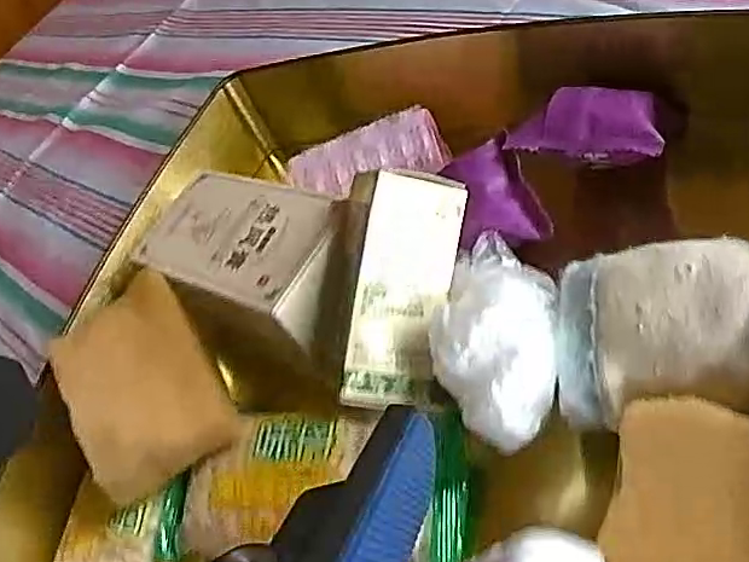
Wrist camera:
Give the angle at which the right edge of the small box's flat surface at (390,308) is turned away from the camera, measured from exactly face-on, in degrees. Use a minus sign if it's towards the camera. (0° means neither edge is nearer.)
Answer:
7
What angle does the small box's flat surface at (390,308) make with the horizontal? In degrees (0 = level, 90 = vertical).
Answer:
47 degrees
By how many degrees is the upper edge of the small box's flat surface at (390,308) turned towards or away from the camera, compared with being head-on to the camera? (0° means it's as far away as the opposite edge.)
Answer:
0 degrees
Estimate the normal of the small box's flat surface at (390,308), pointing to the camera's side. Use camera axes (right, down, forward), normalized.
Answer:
x=0.10, y=-0.04, z=-0.99
